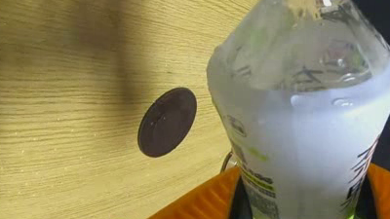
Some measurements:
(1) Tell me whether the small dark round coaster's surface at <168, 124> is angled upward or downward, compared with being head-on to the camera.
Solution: Down.
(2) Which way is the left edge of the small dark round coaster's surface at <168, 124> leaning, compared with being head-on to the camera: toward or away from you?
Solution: Toward.
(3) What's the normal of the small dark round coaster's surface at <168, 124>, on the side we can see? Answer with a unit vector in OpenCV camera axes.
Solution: (0.81, 0.43, -0.40)
